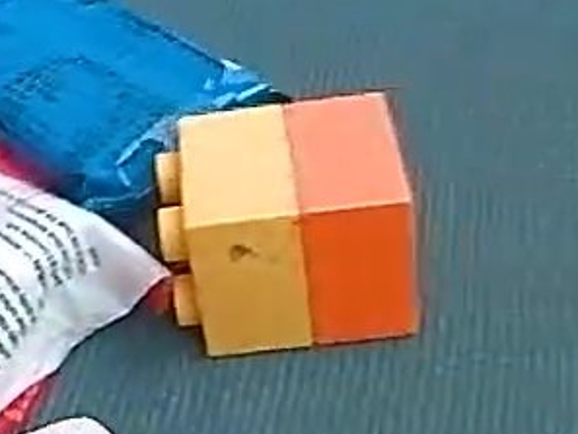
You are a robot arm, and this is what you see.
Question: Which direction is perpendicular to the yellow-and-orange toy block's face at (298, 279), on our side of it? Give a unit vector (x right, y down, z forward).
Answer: x=0.09, y=0.62, z=-0.78

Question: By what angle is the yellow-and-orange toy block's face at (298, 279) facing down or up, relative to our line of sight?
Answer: down by 41°

